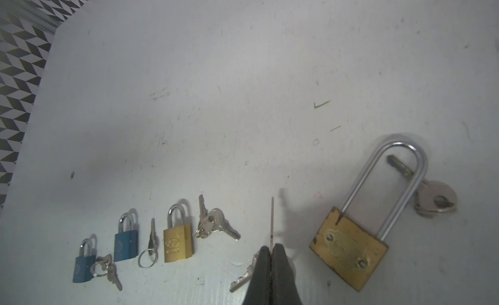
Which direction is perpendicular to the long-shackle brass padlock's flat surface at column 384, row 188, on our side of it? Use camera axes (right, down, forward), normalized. x=-0.53, y=-0.22, z=-0.82
